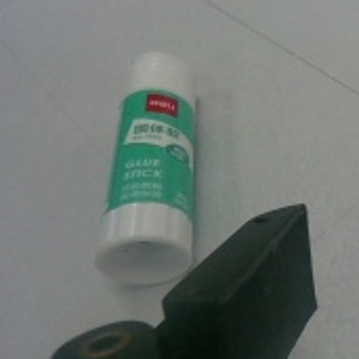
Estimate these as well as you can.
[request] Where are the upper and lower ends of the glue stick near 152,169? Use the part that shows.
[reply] 162,53 and 141,284
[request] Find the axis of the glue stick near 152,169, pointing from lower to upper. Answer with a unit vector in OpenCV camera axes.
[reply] x=0.04, y=-0.78, z=0.62
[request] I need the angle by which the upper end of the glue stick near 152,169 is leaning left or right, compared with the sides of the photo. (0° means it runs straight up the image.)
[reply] 5° right.
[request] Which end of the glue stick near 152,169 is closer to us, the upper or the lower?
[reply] Lower.
